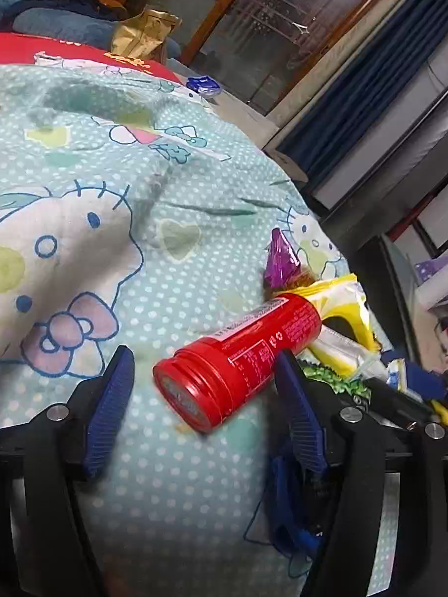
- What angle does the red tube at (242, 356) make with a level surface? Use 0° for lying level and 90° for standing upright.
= 3°
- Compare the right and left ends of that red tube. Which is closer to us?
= the left end
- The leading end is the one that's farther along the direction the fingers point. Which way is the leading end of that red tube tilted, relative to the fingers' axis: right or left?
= right
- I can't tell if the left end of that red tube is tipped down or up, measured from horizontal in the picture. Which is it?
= down
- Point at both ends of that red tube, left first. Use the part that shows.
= (172, 407) and (309, 301)
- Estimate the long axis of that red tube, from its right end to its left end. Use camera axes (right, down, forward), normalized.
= (-0.63, 0.34, -0.70)
